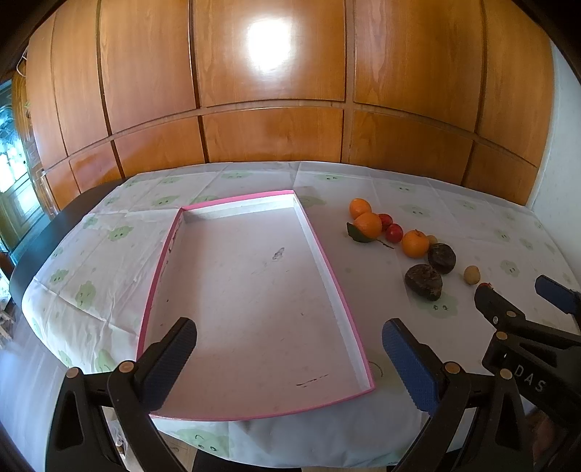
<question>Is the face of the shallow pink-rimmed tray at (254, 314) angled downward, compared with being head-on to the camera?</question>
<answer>nope</answer>
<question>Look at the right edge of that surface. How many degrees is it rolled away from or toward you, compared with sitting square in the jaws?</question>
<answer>2° toward</answer>
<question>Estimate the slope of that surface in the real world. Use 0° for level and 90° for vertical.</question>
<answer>1°</answer>
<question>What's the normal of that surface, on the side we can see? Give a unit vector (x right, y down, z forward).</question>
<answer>(-0.02, -0.78, -0.62)</answer>
